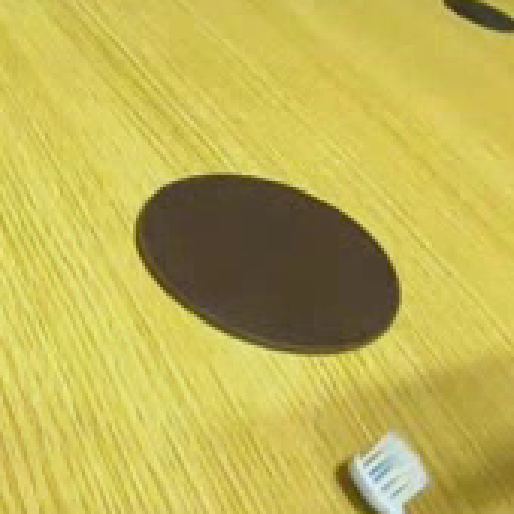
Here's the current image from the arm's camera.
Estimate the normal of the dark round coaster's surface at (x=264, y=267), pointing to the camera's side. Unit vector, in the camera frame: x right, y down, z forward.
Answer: (0.32, -0.74, -0.60)
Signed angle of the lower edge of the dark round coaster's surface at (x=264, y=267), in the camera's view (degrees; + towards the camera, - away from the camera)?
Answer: 50
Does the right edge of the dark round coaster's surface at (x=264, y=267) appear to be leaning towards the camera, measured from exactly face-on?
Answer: No
